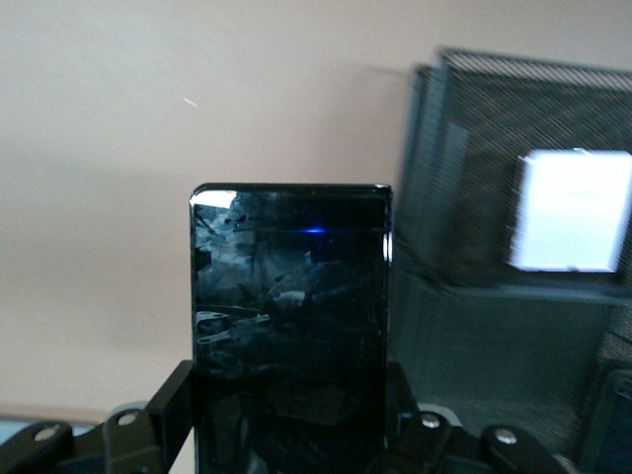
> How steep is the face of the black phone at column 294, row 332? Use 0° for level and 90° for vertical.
12 degrees
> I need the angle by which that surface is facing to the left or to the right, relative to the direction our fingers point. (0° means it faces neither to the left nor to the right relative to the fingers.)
6 degrees to the left
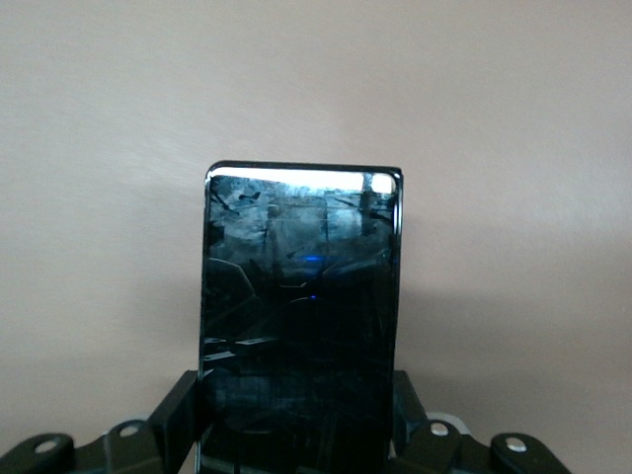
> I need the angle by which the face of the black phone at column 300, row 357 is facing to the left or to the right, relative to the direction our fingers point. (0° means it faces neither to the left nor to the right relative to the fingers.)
1 degree to the left
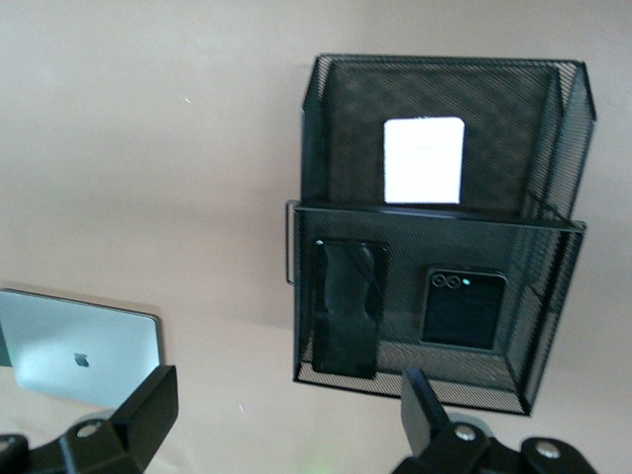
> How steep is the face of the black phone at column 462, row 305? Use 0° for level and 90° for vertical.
8 degrees
